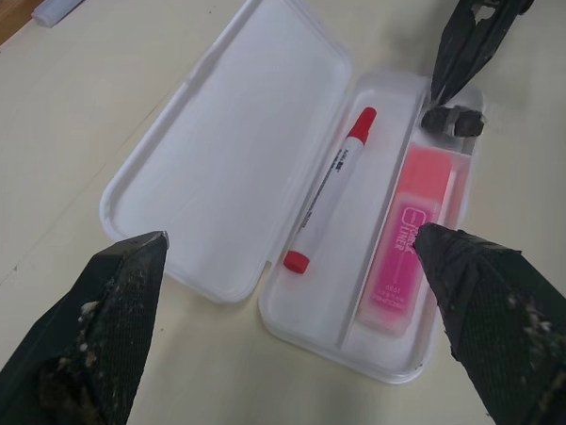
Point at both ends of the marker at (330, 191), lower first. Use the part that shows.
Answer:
(291, 271) and (371, 107)
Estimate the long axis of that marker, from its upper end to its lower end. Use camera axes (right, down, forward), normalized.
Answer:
x=-0.43, y=0.81, z=-0.40
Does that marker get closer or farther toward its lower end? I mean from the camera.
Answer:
Closer
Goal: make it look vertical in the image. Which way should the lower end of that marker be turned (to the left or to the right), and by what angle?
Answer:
Turn it 26 degrees to the right
